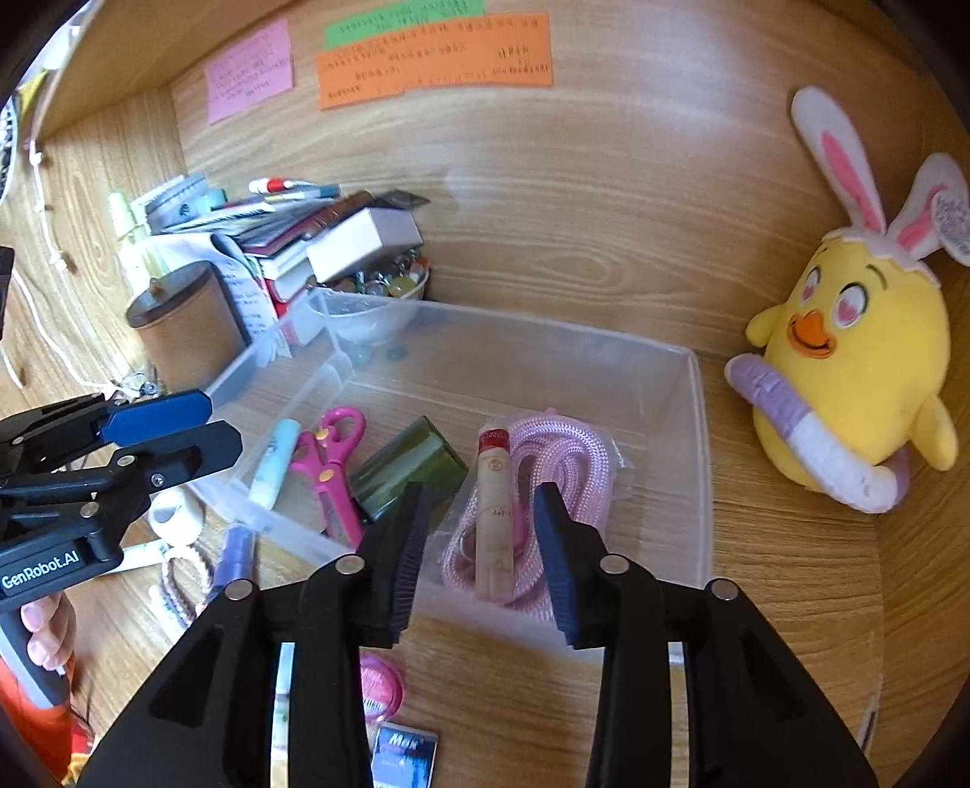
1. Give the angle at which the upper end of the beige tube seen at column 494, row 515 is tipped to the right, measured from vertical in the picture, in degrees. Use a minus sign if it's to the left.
-1
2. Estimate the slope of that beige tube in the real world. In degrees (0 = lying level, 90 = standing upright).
11°.
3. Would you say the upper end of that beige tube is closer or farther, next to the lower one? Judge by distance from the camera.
Farther.
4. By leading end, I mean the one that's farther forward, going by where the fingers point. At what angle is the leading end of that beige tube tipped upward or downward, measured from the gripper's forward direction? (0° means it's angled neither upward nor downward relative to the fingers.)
42° upward.
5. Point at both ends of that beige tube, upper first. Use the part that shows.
column 492, row 424 and column 495, row 604
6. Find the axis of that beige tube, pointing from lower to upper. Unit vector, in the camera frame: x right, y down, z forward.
(-0.01, -0.82, 0.57)
